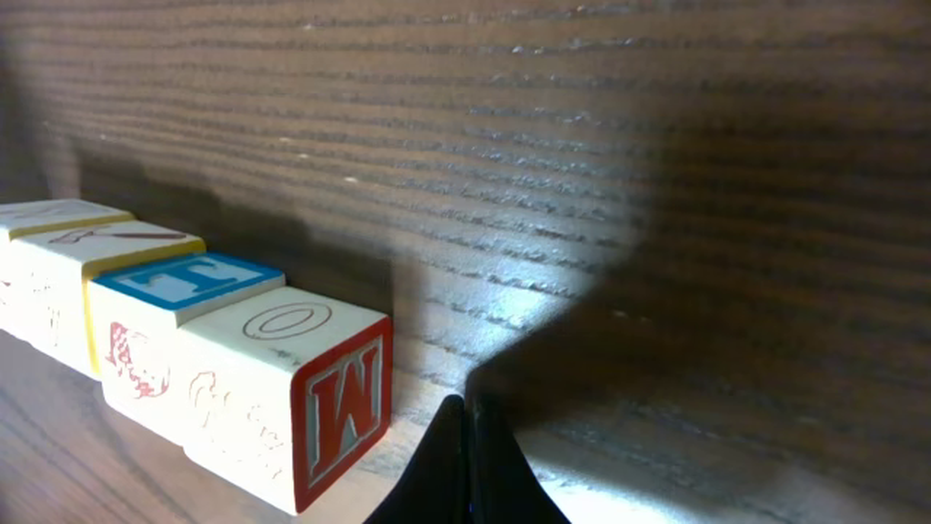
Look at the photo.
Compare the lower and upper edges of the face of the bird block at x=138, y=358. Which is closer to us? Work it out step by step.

Normal (right, down, forward): x=-0.42, y=0.16, z=-0.89
Result: The upper edge

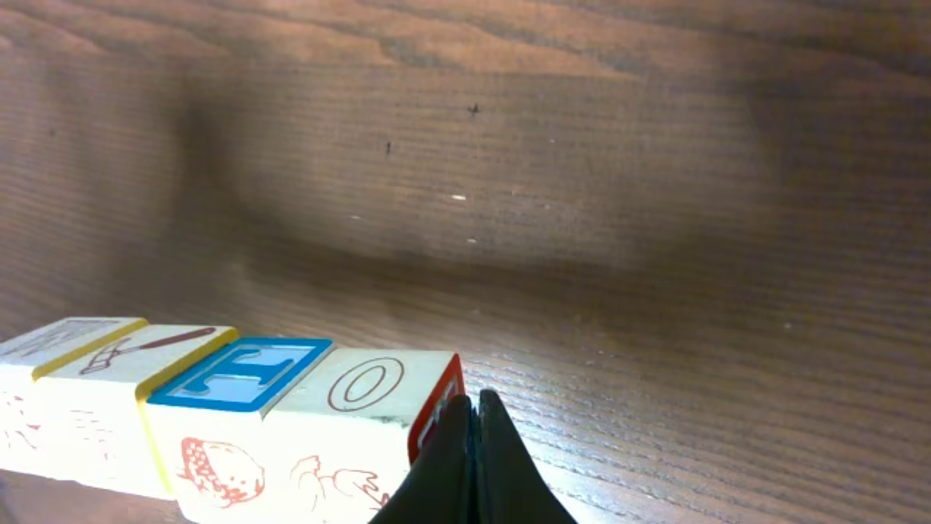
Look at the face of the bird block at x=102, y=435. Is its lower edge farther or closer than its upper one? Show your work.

Normal (right, down, forward): x=-0.30, y=0.20, z=-0.93
Result: Farther

